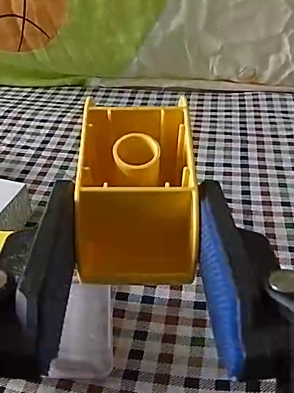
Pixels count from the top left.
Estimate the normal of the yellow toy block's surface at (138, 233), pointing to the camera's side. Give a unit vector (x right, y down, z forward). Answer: (0.08, 0.42, -0.90)
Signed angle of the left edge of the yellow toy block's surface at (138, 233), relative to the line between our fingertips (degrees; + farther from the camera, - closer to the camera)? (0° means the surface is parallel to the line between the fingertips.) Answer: -3
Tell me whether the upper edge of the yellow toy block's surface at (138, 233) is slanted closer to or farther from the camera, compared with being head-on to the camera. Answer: closer to the camera
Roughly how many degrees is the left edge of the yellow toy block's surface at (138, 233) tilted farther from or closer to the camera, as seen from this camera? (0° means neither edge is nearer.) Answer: 4 degrees closer to the camera
